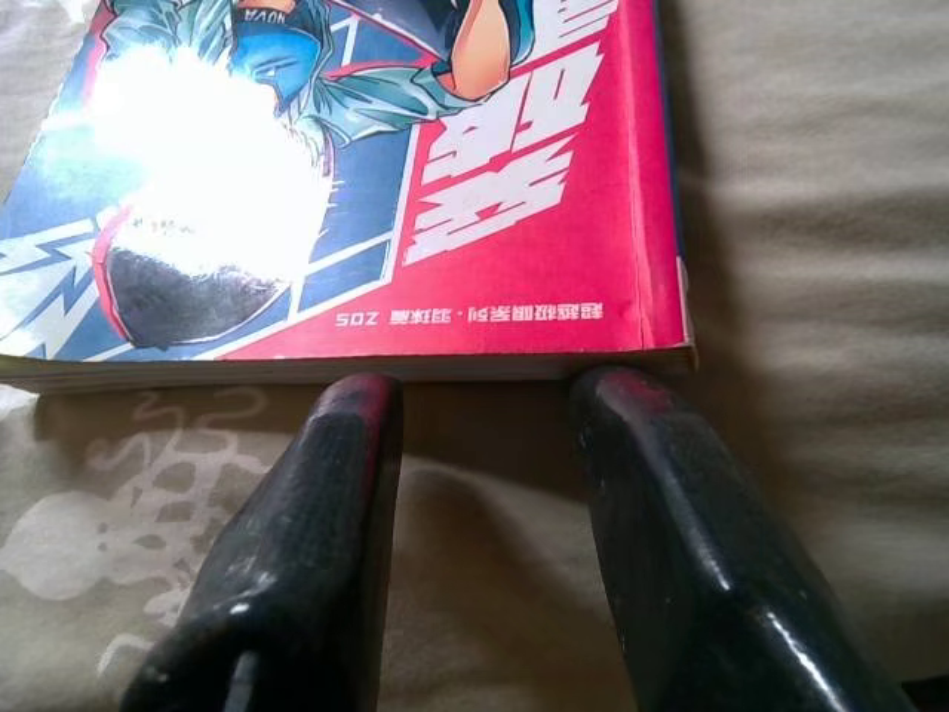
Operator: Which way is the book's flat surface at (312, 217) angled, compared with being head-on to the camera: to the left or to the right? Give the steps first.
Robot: Normal (right, down, forward): (-0.20, -0.37, -0.91)
Result: Left.
